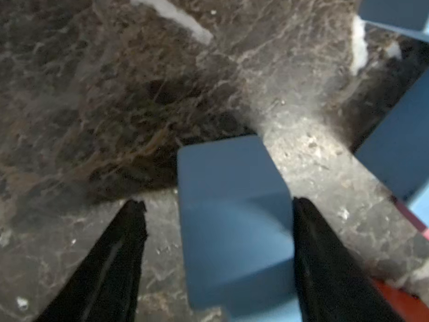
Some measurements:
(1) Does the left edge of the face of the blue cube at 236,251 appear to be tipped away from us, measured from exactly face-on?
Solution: No
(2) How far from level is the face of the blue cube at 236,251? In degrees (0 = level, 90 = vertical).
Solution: 17 degrees
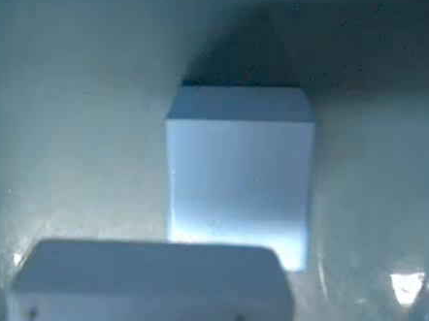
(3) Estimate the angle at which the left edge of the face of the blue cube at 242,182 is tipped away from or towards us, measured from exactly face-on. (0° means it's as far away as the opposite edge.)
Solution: 0 degrees
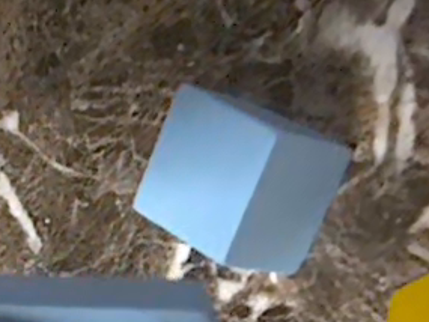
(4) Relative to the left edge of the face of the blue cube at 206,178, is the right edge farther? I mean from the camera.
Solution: No
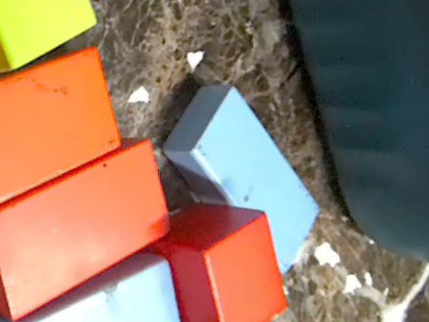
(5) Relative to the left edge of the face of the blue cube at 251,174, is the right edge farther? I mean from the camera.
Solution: Yes
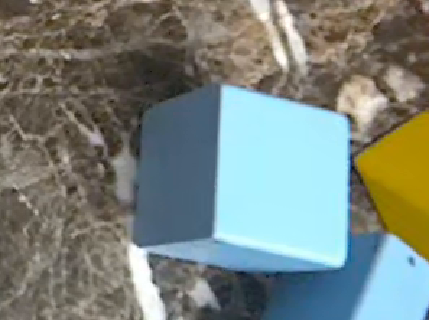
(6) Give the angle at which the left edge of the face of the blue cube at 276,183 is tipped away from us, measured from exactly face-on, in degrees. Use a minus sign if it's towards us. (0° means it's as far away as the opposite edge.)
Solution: -36
